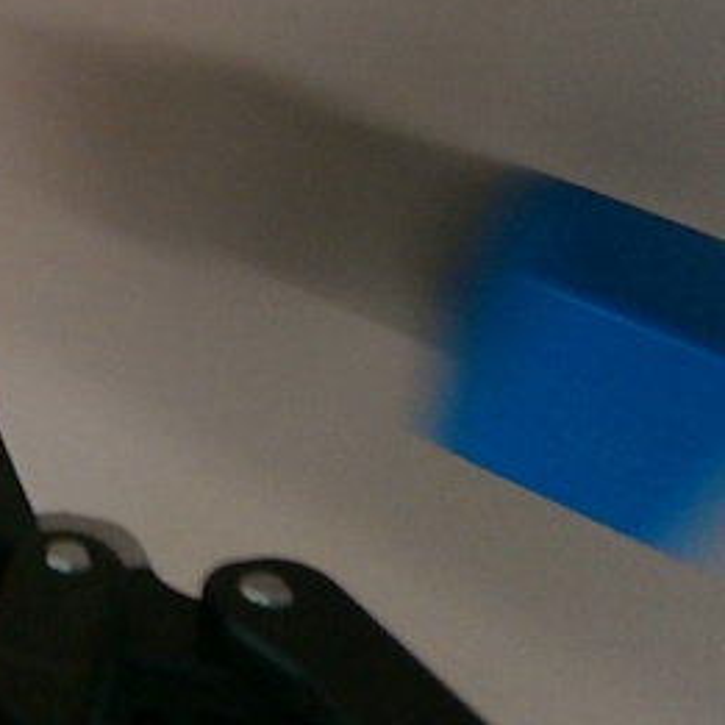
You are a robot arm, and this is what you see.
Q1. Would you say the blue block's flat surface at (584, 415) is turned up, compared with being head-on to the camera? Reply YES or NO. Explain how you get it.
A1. Normal (right, down, forward): x=-0.13, y=0.55, z=-0.83
Result: NO

